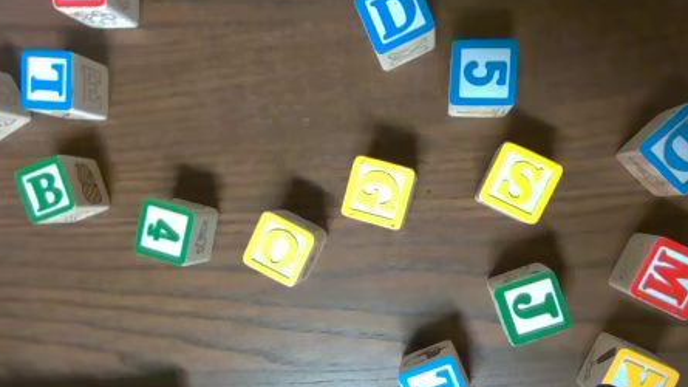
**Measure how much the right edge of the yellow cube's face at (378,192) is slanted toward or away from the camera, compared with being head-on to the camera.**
7 degrees toward

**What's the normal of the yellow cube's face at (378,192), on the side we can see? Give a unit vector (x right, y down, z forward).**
x=-0.20, y=-0.02, z=-0.98

